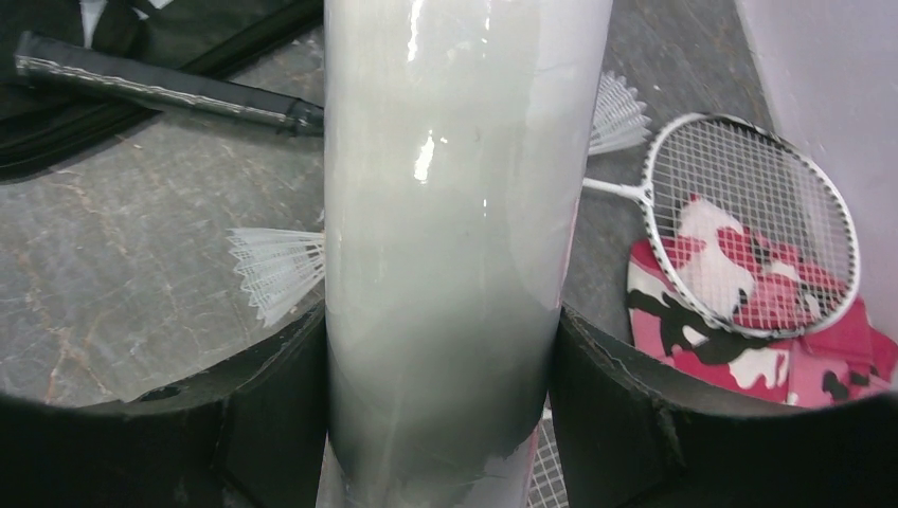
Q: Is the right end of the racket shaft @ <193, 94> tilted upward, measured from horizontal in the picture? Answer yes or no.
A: No
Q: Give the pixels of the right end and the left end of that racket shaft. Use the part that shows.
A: <324, 122> and <14, 55>
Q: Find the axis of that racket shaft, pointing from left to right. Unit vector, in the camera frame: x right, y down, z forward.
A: (0.96, 0.15, 0.24)
